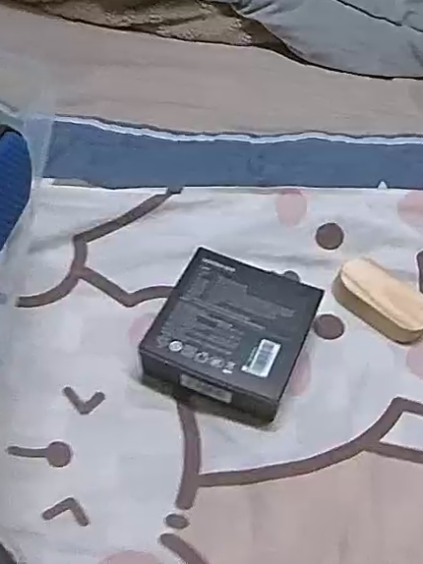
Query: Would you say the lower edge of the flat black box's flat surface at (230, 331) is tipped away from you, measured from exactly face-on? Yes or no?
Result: No
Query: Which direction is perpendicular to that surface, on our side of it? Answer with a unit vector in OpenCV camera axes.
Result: x=0.04, y=-0.51, z=-0.86
